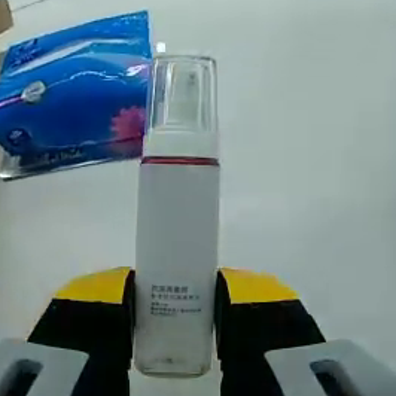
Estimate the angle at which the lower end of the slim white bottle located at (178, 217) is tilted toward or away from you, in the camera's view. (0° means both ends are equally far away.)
0°

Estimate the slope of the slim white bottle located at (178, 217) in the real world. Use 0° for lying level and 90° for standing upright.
20°

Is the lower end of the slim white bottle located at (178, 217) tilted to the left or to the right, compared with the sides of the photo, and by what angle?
left by 3°

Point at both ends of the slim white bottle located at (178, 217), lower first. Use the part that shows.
(169, 375) and (185, 56)

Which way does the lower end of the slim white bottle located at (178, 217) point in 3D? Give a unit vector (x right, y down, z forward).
[-0.03, 1.00, -0.07]

